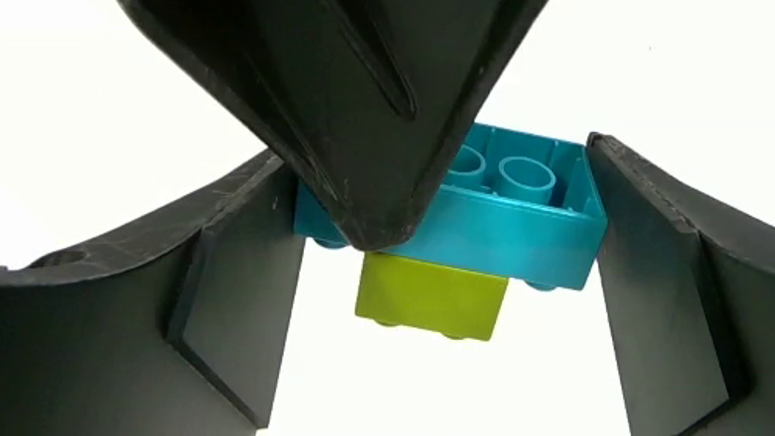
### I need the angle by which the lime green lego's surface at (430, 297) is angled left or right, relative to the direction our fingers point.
3° left

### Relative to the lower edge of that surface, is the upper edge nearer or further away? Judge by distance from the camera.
nearer

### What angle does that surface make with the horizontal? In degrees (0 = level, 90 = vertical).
39°

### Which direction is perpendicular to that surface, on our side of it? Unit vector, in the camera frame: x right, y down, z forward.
[-0.14, 0.58, -0.80]

